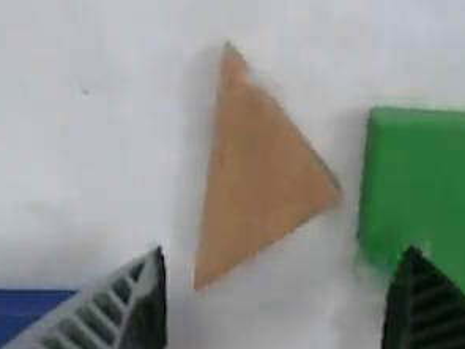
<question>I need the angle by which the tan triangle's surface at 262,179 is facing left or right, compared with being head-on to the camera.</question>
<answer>Left by 4°.</answer>
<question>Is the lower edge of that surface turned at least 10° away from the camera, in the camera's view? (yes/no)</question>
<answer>Yes.</answer>
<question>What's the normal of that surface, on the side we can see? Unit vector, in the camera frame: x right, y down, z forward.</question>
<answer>x=-0.10, y=0.39, z=-0.92</answer>
